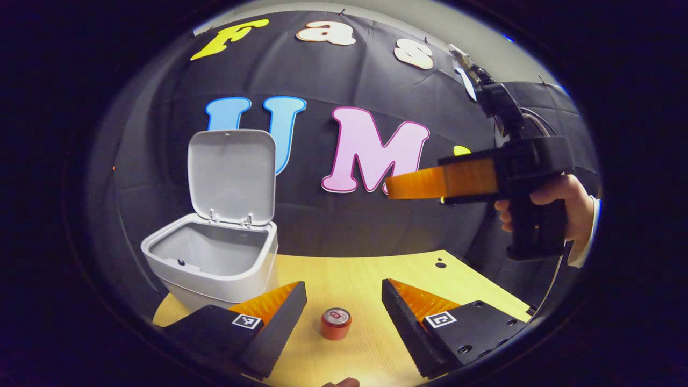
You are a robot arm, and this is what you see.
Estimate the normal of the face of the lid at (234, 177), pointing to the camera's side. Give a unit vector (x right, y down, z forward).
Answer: x=0.25, y=0.30, z=-0.92
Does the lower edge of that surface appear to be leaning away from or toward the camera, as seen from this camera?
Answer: Away.
